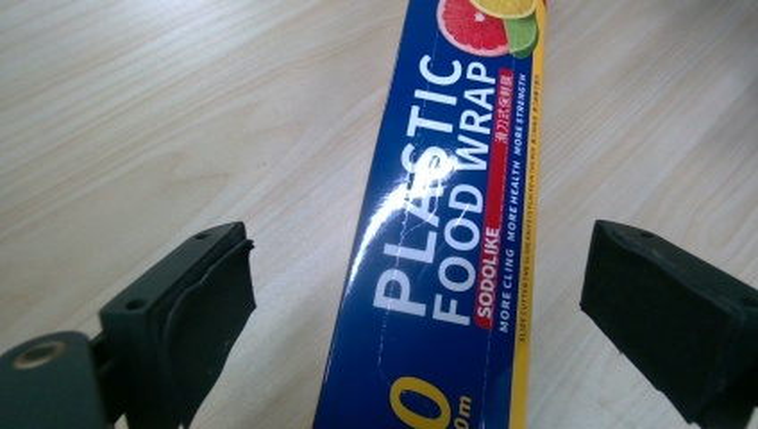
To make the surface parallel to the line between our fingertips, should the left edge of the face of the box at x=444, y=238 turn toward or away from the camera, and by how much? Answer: Turn it away from the camera by 4 degrees.
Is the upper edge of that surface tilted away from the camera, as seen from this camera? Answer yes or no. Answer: Yes.
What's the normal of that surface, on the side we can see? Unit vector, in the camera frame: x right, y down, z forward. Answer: [0.07, -0.33, -0.94]
